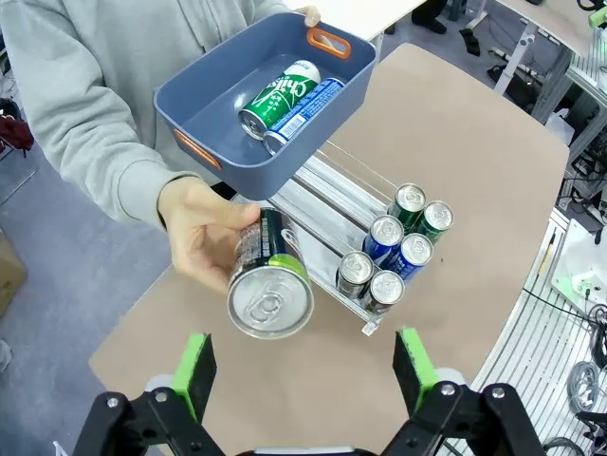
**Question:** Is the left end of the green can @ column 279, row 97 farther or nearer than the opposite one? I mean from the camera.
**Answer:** nearer

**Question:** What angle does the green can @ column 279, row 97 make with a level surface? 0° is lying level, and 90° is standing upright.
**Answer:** 0°

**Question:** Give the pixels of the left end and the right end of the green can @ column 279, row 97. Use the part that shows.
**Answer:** column 245, row 130 and column 314, row 65

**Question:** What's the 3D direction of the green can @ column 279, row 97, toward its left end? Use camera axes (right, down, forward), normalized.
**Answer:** (-0.58, 0.75, -0.31)

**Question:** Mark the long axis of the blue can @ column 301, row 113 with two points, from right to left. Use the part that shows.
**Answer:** column 339, row 79 and column 265, row 148

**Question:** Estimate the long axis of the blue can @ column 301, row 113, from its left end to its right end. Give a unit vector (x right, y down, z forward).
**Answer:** (0.61, -0.73, 0.31)

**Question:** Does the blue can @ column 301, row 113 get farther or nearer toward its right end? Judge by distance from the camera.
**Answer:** farther

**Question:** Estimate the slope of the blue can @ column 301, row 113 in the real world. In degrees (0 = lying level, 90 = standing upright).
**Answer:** 0°

